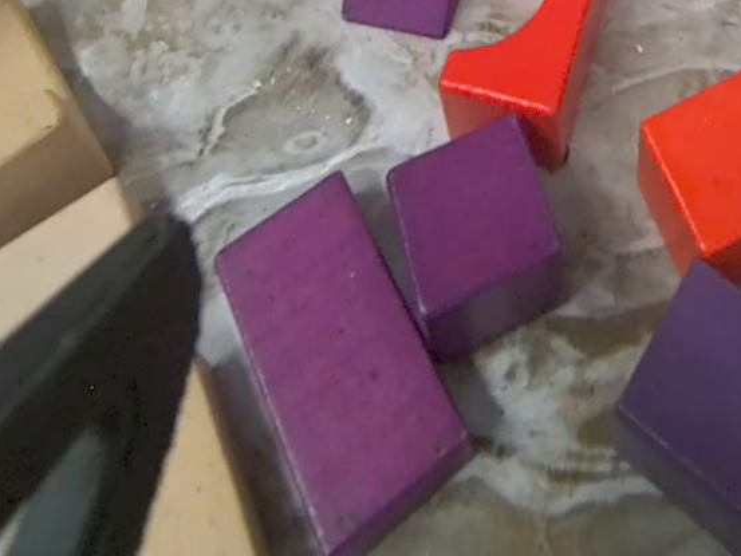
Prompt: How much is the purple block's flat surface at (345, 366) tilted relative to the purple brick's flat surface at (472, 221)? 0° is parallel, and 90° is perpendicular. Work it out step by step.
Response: Normal (right, down, forward): (-0.23, -0.30, -0.92)
Other normal: (-0.22, -0.28, -0.93)
Result: 1 deg

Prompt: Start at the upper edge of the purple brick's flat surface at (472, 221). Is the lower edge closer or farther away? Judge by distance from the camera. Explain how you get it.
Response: Normal (right, down, forward): (-0.22, -0.28, -0.93)
Result: Closer

